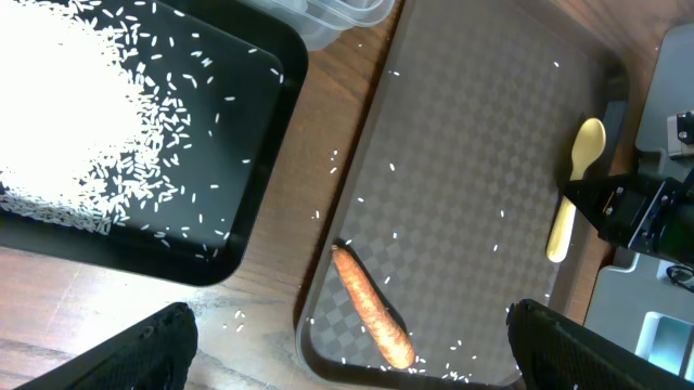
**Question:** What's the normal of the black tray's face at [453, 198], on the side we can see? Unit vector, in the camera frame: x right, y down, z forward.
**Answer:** (0.34, 0.07, -0.94)

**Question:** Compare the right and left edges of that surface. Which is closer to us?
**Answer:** The left edge.

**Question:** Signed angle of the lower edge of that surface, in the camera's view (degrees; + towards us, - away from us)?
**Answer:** -6

